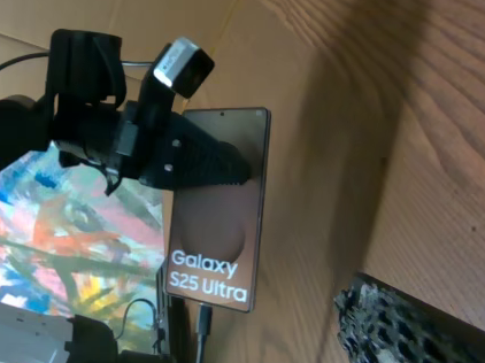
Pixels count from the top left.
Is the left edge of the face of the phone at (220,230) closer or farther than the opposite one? Farther
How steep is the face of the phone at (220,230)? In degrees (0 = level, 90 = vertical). 48°
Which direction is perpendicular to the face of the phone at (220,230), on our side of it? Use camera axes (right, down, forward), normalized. x=-0.27, y=-0.07, z=-0.96
